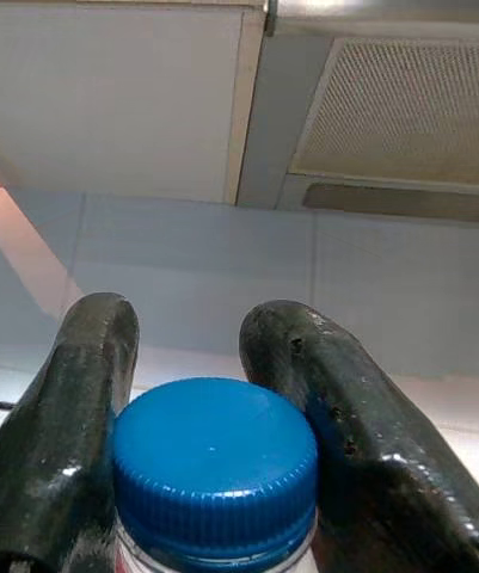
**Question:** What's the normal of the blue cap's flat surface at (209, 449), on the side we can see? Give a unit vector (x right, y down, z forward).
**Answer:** (0.05, -0.85, -0.52)

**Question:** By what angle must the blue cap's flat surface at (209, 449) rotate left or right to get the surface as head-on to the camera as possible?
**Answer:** turn it left by 3°

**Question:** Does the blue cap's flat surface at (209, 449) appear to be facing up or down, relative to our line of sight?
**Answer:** up

